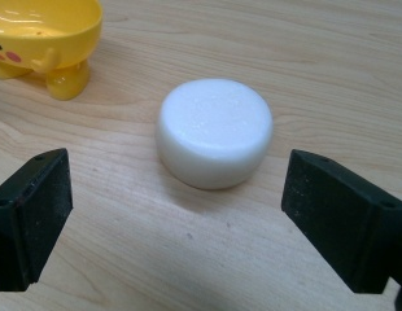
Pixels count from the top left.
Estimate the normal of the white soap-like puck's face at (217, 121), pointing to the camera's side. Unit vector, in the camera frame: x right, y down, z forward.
(0.12, -0.54, -0.83)
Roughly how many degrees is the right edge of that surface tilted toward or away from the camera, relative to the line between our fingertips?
1 degree toward
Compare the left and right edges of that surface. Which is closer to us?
left
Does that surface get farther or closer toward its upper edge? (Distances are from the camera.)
farther
